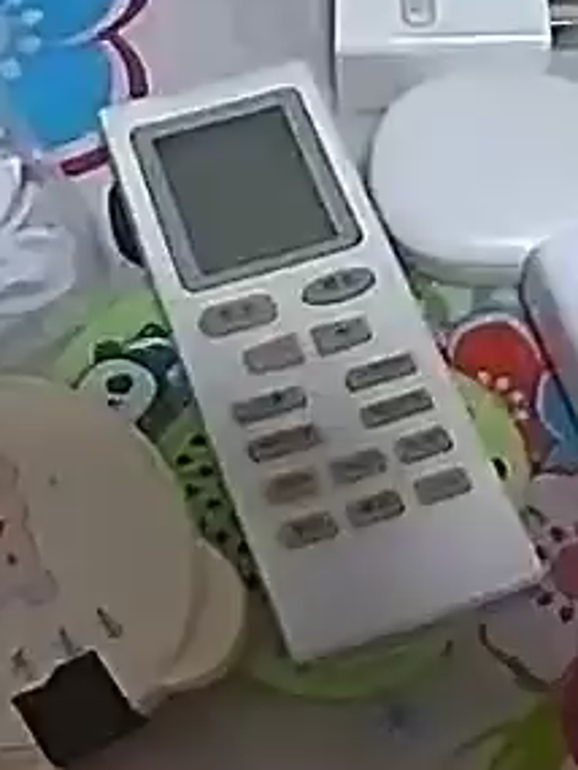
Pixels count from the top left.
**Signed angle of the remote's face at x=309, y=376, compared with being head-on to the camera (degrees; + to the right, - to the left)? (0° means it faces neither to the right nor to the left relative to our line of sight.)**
-2

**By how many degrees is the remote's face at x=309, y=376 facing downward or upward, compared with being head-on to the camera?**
27 degrees up

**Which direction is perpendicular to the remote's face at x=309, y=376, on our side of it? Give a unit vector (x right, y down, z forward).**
(-0.05, -0.45, -0.89)

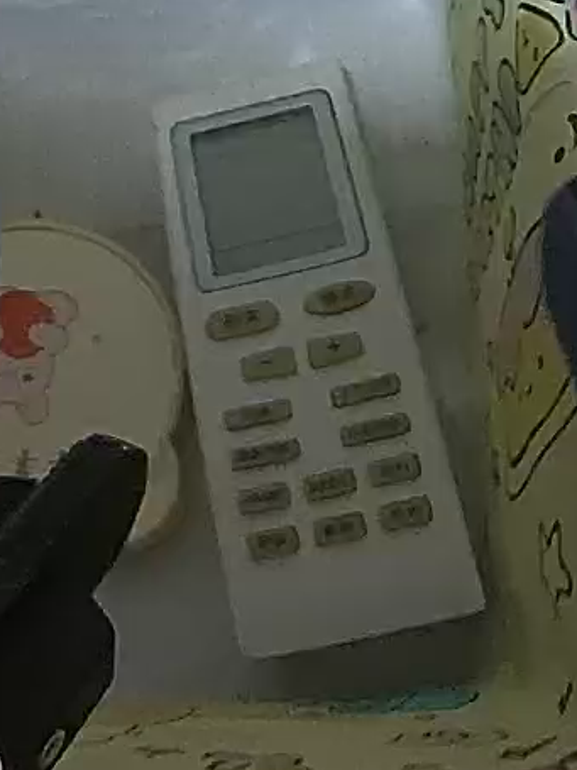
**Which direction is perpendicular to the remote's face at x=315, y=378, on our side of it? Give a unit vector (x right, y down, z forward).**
(-0.15, -0.26, -0.95)

